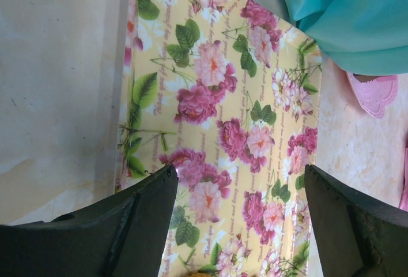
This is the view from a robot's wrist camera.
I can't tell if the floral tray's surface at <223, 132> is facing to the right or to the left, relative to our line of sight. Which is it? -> Right.
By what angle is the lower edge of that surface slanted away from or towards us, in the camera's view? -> 2 degrees away.
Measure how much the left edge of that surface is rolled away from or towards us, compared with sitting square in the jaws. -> 43 degrees towards.
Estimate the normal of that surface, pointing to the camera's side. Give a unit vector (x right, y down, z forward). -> x=0.57, y=0.04, z=-0.82
